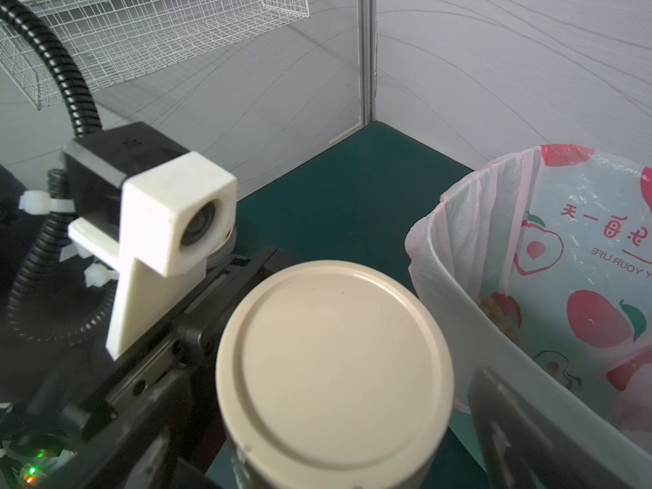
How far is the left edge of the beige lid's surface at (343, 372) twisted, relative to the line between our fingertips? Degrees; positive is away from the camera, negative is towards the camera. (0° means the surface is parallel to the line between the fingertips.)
-1

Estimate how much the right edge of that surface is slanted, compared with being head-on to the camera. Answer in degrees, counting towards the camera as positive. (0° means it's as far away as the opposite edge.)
-4

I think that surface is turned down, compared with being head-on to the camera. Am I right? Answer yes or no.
no

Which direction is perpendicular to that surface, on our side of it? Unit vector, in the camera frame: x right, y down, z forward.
x=0.02, y=-0.64, z=-0.76

